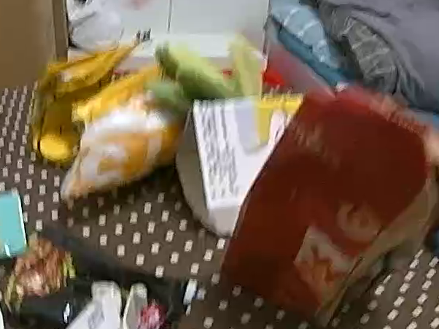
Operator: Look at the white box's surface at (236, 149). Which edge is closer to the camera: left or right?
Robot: The left edge.
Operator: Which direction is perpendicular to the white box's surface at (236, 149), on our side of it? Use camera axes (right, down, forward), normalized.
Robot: [0.38, 0.02, -0.93]
